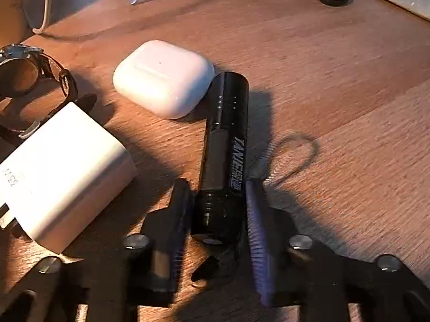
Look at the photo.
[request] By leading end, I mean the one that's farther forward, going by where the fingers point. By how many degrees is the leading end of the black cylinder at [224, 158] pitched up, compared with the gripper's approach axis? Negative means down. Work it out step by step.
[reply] Ends: upper [230, 71]; lower [217, 245]
Axis, lower to upper (right, down, forward): x=0.08, y=-0.88, z=0.47
Fingers: x=0.00, y=-0.42, z=0.91
Result: 37
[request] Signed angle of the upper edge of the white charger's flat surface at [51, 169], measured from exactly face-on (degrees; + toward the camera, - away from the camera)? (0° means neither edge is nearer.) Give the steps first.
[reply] Normal (right, down, forward): x=0.01, y=-0.49, z=-0.87
Result: -32
